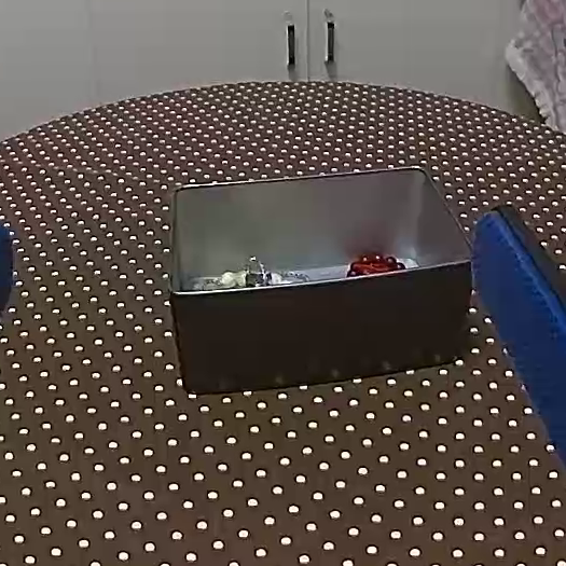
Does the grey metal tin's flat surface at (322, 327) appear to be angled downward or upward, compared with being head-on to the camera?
Downward
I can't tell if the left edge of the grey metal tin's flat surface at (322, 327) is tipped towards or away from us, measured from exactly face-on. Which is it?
Towards us
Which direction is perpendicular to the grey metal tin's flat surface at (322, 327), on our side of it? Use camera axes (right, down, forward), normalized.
[0.14, 0.62, -0.77]
